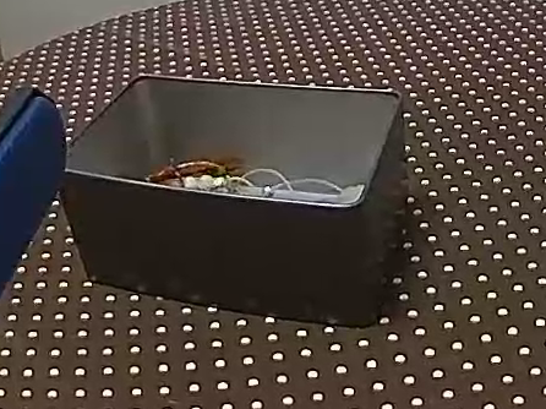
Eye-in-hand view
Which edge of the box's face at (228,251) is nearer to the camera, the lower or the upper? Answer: Upper
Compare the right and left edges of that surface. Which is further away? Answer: Left
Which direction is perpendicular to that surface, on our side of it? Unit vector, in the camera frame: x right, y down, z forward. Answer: (-0.30, 0.60, -0.74)
